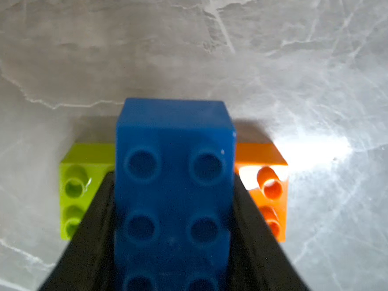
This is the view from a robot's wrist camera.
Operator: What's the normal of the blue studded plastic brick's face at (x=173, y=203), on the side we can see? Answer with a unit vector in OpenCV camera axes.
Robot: [0.08, 0.33, -0.94]
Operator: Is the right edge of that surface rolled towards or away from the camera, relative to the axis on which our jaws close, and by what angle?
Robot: Away by 1 degree
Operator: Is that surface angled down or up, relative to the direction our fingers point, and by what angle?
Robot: Up by 28 degrees
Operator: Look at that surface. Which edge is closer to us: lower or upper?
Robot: Upper
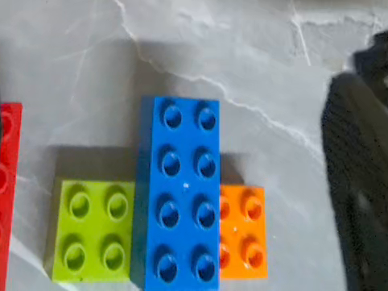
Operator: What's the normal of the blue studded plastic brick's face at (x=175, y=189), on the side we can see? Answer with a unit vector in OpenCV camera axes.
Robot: [0.37, 0.05, -0.93]
